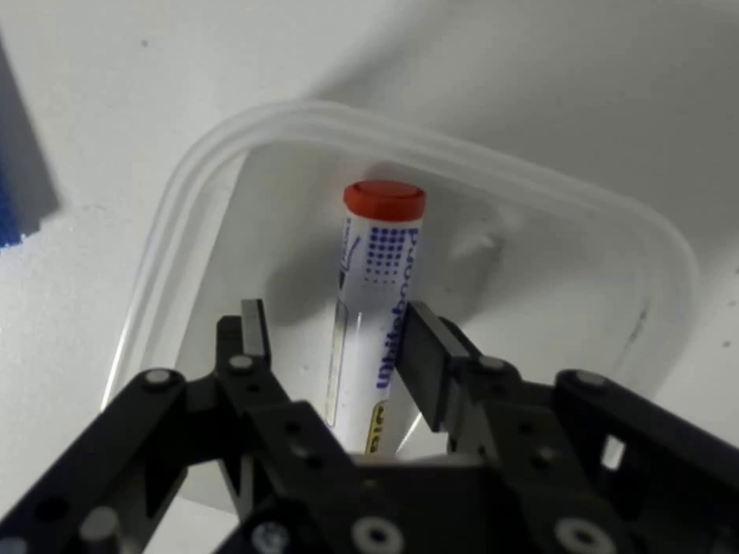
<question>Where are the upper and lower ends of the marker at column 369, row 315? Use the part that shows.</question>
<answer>column 389, row 180 and column 350, row 452</answer>
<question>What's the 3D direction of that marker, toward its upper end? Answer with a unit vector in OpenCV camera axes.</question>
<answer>[0.12, -0.91, -0.40]</answer>
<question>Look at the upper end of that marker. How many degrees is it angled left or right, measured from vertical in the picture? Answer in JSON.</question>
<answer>{"direction": "right", "degrees": 8}</answer>
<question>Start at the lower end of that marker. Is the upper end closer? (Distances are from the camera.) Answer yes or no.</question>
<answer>yes</answer>
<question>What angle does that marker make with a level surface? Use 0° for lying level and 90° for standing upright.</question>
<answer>0°</answer>
